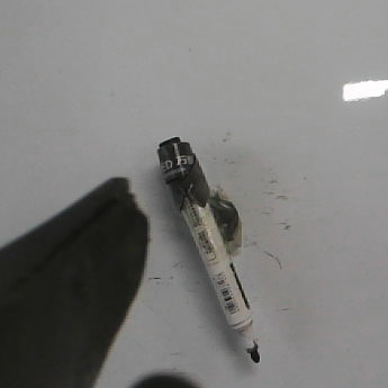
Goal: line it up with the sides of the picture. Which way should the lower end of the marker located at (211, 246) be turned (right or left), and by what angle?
turn it left by 21°
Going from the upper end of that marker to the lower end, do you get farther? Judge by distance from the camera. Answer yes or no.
yes
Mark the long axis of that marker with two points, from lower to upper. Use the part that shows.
(256, 363) and (170, 138)
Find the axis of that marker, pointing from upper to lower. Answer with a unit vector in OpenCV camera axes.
x=0.37, y=0.93, z=0.07
